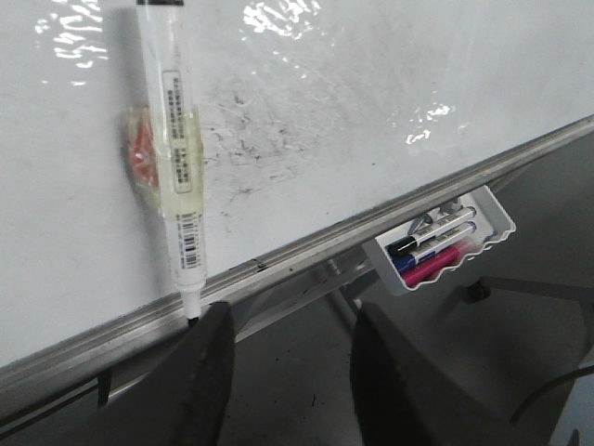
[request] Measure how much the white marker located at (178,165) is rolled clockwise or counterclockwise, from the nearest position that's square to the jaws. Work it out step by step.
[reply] Ends: upper (161,0); lower (193,318)
Axis, lower to upper (right, down, forward): [0.00, -0.92, -0.39]
Fingers: [-0.01, -0.39, 0.92]
Result: 3° counterclockwise
